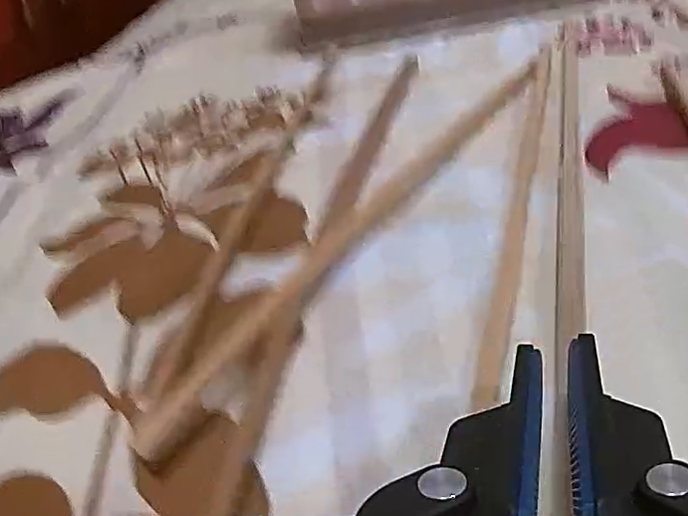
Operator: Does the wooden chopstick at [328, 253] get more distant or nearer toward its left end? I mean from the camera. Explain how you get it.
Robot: Ends: left [133, 450]; right [538, 66]
Axis, right to left (right, down, forward): (-0.63, 0.60, -0.49)
Result: nearer
